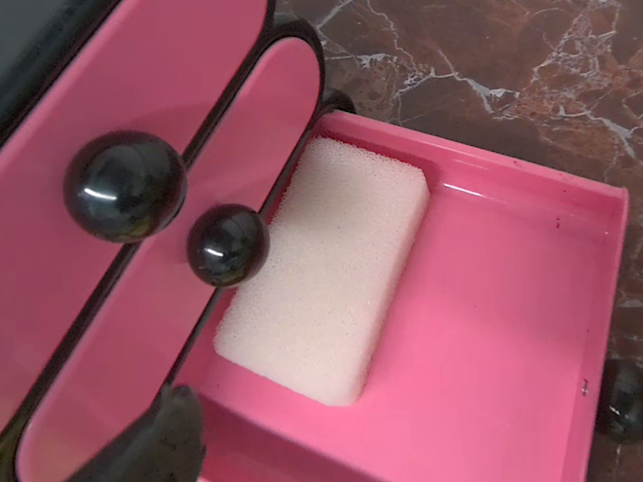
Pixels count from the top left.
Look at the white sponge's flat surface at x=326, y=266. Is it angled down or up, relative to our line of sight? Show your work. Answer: Normal (right, down, forward): [-0.26, -0.24, -0.94]
Result: up
